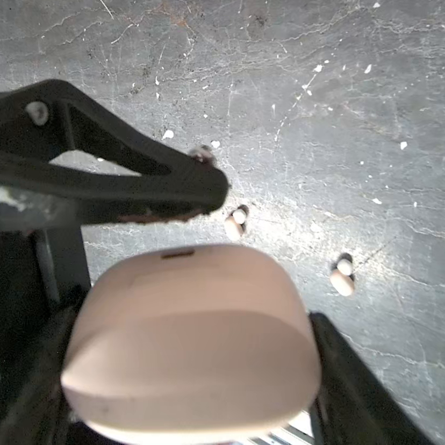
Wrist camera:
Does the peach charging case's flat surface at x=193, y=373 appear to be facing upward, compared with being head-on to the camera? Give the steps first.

Normal (right, down, forward): x=0.05, y=0.33, z=-0.94
Result: no

